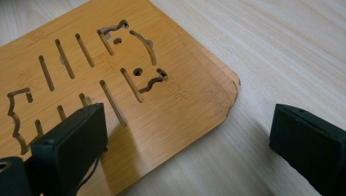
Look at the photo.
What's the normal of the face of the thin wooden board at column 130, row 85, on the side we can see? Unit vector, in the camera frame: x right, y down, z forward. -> x=-0.11, y=-0.38, z=-0.92
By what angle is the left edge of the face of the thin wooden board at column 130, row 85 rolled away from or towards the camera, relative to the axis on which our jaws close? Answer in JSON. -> {"direction": "away", "degrees": 7}
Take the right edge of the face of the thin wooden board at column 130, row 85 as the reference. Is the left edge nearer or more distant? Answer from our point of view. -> more distant
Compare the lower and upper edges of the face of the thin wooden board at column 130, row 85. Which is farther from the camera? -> upper
